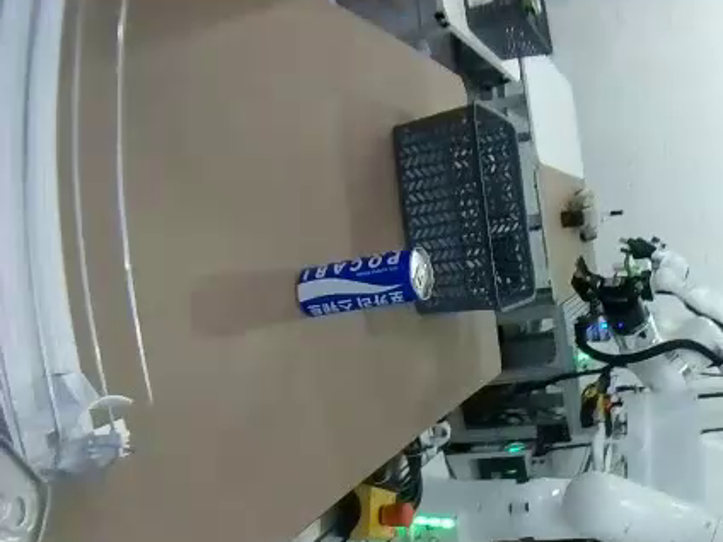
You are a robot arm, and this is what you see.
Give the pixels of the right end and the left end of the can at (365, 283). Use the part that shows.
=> (432, 274) and (297, 293)
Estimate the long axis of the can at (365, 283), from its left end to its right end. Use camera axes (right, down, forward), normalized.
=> (0.85, -0.12, -0.51)
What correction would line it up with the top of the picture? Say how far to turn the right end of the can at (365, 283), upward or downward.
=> Turn it down by 8 degrees
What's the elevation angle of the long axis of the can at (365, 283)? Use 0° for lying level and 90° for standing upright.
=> 87 degrees
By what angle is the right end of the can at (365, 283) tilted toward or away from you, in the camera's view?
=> Toward by 31 degrees
